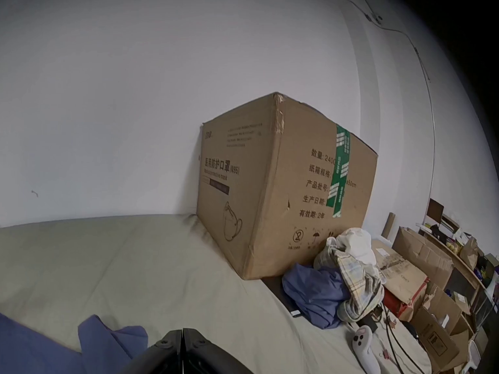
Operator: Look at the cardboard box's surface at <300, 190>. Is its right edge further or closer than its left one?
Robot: Further
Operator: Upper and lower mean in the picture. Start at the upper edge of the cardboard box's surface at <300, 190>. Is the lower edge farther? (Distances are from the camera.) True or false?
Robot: True
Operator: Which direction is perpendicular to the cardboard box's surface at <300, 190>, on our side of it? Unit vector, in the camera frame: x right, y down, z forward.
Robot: [0.45, 0.19, -0.87]
